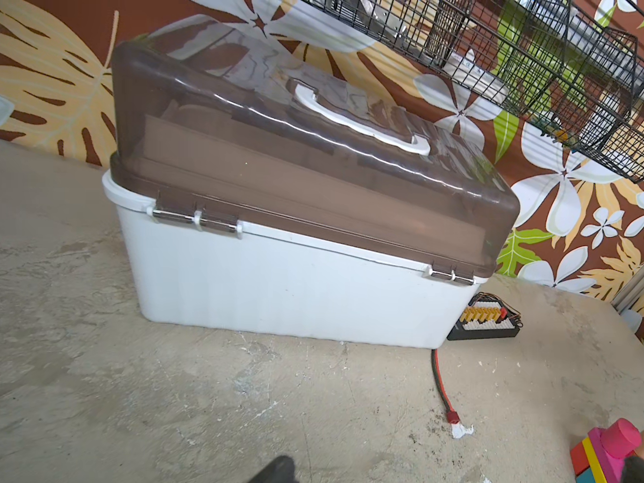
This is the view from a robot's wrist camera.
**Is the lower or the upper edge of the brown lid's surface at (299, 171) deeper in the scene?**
Lower

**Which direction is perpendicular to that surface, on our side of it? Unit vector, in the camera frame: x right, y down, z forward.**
x=-0.05, y=0.49, z=-0.87

